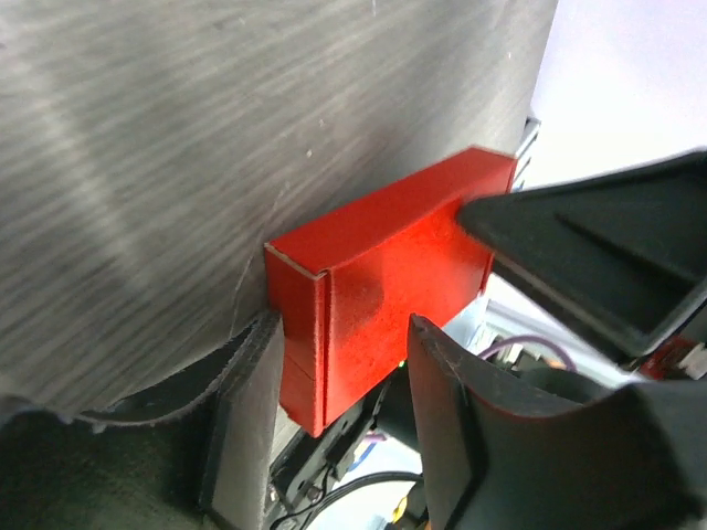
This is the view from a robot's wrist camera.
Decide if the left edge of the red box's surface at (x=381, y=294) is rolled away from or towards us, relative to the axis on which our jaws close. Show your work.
Normal (right, down, forward): x=0.73, y=0.42, z=-0.54
Line between the fingertips: x=1.00, y=0.00, z=0.01
Result: Towards.
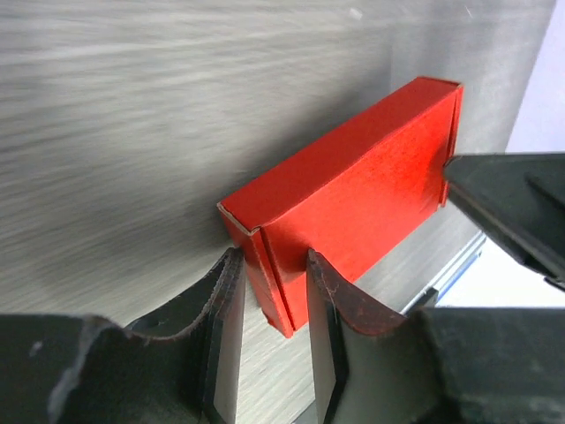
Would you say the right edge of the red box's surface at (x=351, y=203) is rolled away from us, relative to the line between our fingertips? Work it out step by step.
Normal (right, down, forward): x=0.61, y=0.44, z=-0.65
Line between the fingertips: x=1.00, y=0.00, z=0.01
Result: Yes.
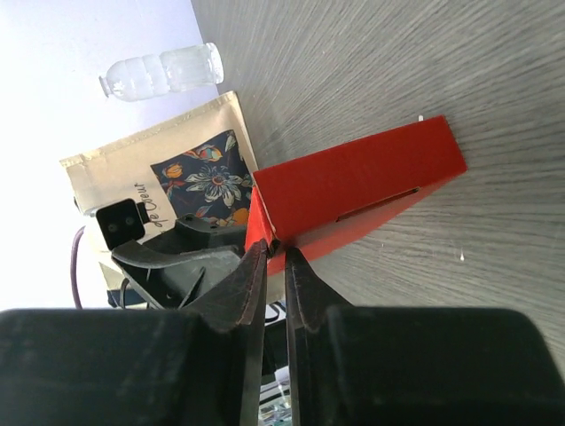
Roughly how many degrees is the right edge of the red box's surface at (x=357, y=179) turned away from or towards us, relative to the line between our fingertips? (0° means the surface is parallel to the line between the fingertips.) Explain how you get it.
Normal (right, down, forward): x=0.12, y=-0.18, z=-0.98
Line between the fingertips: x=1.00, y=0.01, z=0.00
Result: Away by 7°.
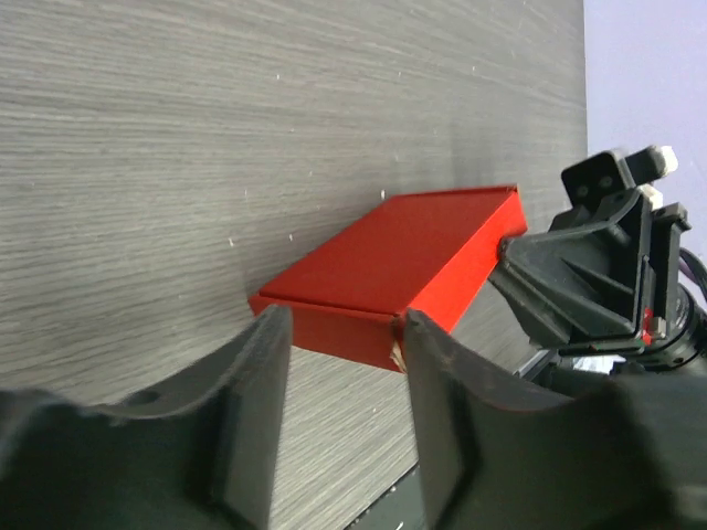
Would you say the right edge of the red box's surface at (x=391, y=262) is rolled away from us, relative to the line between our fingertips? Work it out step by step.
Normal (right, down, forward): x=-0.27, y=-0.88, z=-0.40
Line between the fingertips: x=1.00, y=0.00, z=0.01
Result: No.
